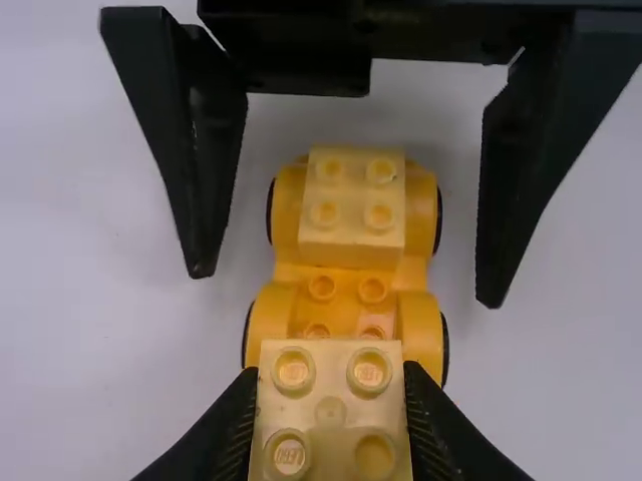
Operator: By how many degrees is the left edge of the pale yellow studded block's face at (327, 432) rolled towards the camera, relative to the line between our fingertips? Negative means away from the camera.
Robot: -1
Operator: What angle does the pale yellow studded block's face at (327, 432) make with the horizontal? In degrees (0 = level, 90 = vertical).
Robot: 5°
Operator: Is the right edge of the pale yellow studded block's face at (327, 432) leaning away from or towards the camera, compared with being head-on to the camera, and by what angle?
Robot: towards the camera by 2°
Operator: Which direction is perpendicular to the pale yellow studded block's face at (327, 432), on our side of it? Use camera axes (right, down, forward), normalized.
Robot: x=-0.05, y=-0.38, z=-0.92
